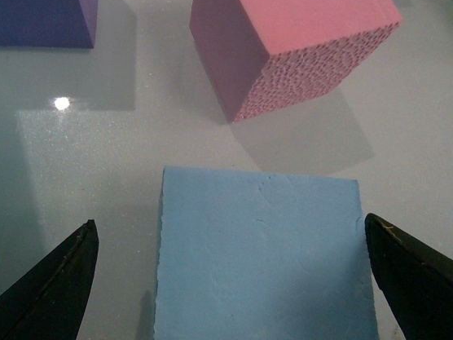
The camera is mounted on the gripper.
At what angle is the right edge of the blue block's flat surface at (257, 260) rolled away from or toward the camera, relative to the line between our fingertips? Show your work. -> Normal (right, down, forward): x=0.19, y=-0.28, z=-0.94
Line between the fingertips: x=0.99, y=0.02, z=0.12
Result: Away from the camera by 4 deg.
